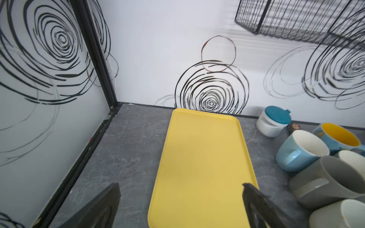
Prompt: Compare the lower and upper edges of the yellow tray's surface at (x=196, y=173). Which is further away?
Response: upper

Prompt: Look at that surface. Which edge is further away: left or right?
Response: right

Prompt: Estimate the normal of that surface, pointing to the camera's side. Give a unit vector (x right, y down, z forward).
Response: x=0.09, y=-0.74, z=-0.67

